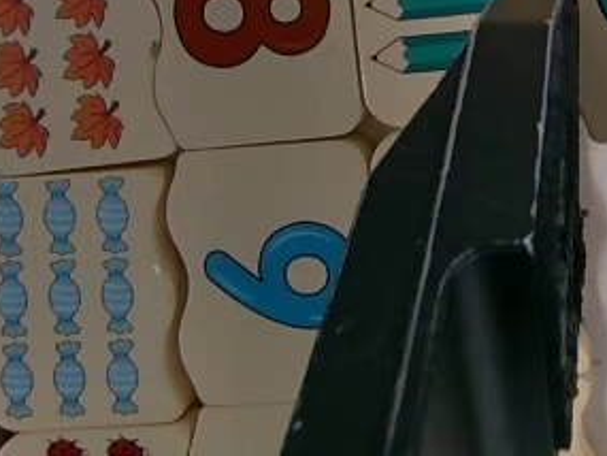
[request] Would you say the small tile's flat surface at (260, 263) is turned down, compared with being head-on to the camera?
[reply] yes
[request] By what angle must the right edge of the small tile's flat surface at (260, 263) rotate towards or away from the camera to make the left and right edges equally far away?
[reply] turn it away from the camera by 24 degrees
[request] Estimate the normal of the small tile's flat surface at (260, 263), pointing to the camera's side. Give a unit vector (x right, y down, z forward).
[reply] (-0.34, 0.34, -0.87)
